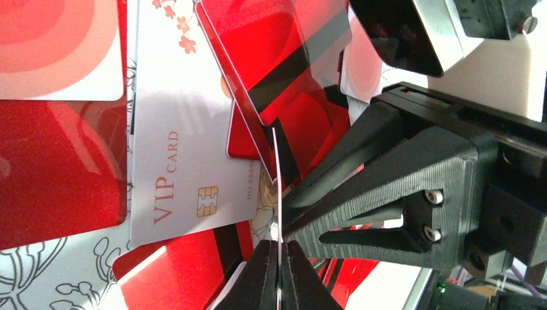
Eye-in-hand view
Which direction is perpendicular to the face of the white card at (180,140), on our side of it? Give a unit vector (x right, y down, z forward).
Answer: [0.72, 0.14, -0.68]
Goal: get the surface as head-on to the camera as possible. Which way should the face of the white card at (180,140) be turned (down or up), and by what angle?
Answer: Turn it 6 deg up
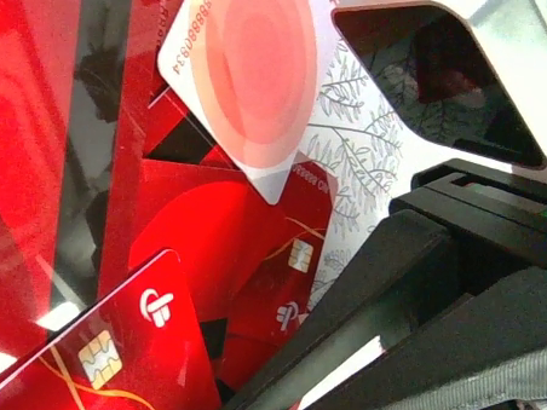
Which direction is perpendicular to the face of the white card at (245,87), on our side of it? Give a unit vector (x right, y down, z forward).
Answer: [0.80, 0.05, -0.60]
